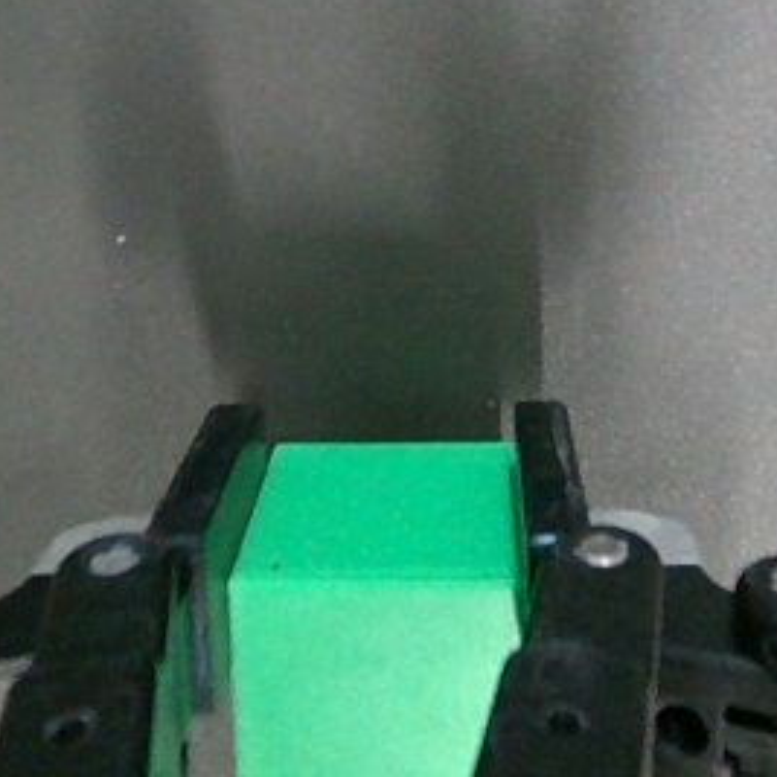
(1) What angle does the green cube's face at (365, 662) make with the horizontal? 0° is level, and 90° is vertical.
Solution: 1°
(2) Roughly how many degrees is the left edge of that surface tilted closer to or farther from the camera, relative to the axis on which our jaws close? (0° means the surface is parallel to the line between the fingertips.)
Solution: 2° farther from the camera
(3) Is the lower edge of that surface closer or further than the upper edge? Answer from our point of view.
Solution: Further
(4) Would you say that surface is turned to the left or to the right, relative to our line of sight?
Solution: To the left
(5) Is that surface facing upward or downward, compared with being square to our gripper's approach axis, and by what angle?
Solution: 5° downward
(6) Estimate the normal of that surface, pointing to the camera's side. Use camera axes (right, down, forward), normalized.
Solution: [-0.10, 0.41, -0.91]
